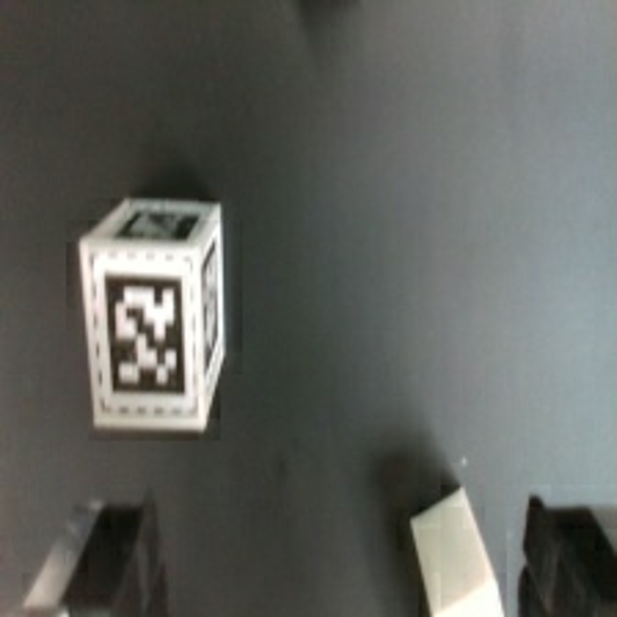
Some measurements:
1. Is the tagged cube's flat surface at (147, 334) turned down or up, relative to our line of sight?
Down
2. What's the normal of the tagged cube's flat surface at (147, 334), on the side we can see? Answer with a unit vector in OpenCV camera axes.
[0.01, 0.33, -0.94]
